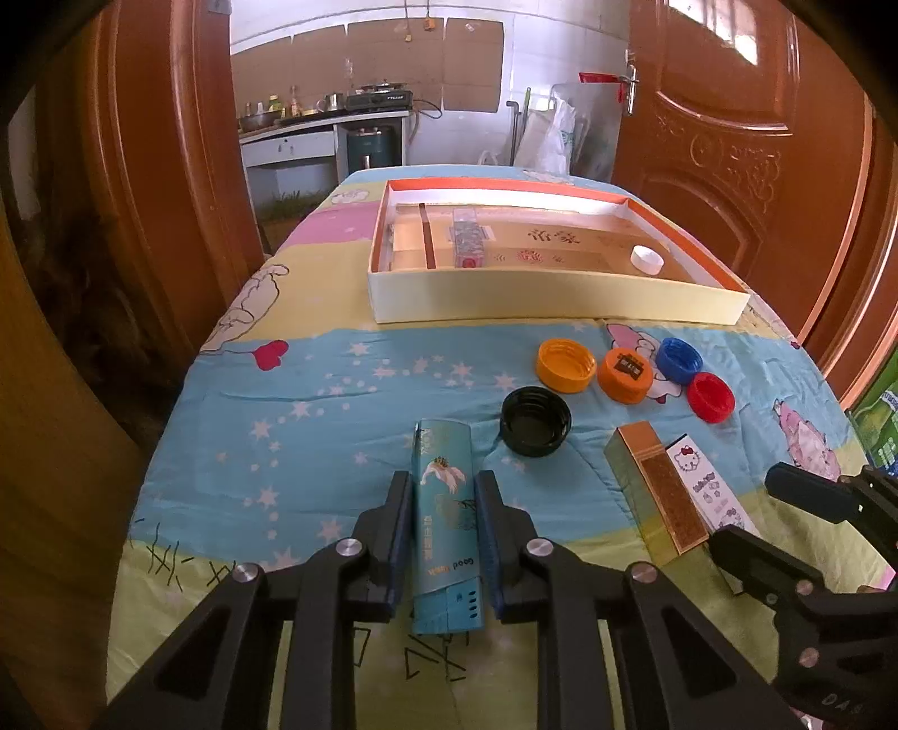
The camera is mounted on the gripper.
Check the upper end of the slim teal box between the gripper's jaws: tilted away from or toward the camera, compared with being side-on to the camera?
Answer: Away from the camera
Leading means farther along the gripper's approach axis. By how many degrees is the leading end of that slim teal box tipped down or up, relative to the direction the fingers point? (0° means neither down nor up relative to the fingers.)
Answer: Up by 38°
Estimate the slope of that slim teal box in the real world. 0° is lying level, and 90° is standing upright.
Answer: 4°
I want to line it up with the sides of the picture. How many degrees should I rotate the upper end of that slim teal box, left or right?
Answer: Turn it right by 2°
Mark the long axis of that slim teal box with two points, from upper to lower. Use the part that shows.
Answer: <440, 419> and <447, 633>
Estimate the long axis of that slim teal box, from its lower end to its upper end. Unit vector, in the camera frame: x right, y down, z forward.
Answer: [-0.04, -0.75, 0.66]
